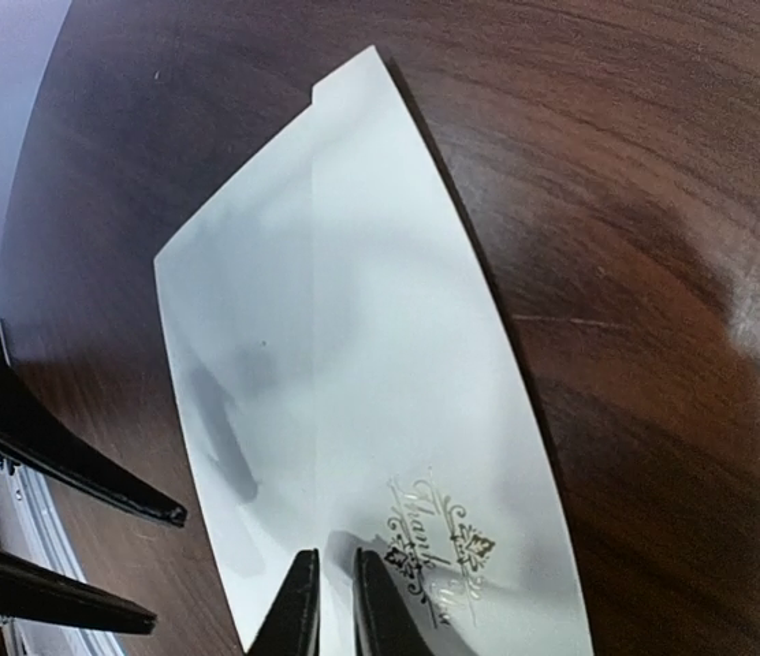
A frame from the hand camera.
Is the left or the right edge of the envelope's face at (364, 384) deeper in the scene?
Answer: left
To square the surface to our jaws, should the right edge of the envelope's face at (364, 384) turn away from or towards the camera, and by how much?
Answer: turn it away from the camera by 41 degrees
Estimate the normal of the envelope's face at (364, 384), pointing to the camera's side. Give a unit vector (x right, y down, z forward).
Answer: x=-0.58, y=-0.02, z=-0.81
